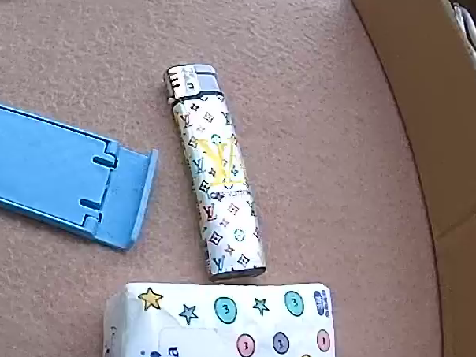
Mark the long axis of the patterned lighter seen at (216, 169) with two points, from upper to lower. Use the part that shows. (184, 62) and (238, 279)
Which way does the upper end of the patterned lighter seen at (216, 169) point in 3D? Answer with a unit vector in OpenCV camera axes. (-0.25, -0.91, 0.34)
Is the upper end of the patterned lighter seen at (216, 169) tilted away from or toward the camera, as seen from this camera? Away from the camera
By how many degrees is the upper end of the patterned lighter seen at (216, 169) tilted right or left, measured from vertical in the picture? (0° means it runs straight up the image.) 14° left
